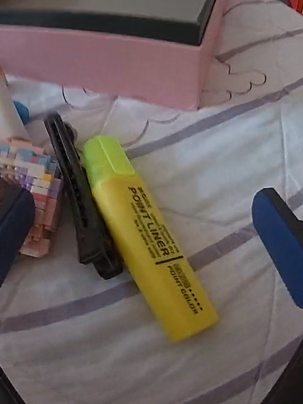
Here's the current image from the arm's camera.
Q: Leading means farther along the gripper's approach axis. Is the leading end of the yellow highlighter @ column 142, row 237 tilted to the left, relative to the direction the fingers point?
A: yep
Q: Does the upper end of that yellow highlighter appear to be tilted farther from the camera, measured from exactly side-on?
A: yep
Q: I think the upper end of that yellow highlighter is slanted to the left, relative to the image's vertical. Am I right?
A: yep
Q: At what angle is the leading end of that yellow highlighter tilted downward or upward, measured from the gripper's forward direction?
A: 33 degrees up
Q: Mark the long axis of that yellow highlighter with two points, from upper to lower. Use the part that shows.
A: column 95, row 136 and column 194, row 334
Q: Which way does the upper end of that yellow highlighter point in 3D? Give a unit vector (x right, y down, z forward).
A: (-0.43, -0.83, 0.36)
